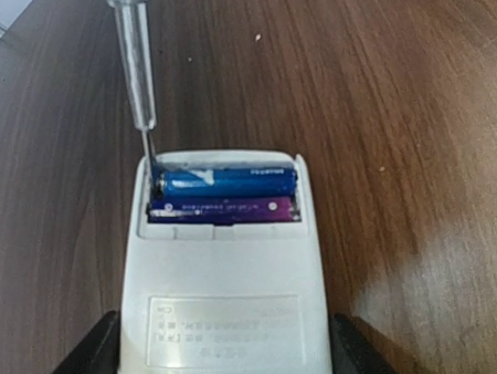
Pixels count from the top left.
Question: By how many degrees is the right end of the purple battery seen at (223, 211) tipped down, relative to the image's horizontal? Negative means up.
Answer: -1

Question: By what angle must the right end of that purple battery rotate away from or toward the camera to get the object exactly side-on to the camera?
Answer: turn it 1° toward the camera

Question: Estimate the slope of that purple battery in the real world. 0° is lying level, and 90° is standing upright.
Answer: 36°

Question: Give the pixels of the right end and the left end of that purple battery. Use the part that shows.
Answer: (296, 209) and (149, 211)

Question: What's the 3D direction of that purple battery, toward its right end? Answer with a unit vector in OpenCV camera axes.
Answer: [1.00, -0.01, 0.08]

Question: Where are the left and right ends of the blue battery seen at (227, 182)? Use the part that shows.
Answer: (158, 184) and (295, 180)

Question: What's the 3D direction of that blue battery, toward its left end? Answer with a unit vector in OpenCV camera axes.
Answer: [-1.00, 0.03, -0.05]

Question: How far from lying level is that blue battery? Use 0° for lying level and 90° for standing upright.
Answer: 34°

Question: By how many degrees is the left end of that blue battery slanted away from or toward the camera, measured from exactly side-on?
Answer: 0°

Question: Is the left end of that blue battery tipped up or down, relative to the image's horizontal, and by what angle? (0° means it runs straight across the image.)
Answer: 2° down

